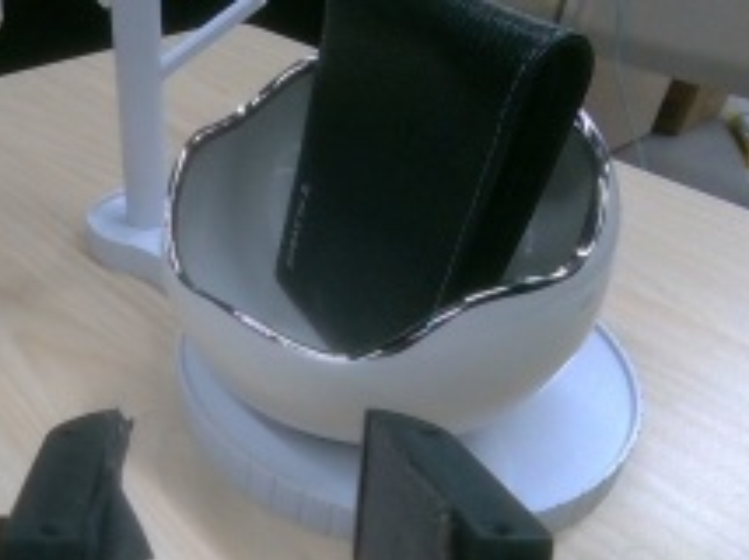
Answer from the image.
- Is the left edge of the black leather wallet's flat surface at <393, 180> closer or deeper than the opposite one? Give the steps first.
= Normal (right, down, forward): [-0.84, 0.06, -0.55]
Result: Deeper
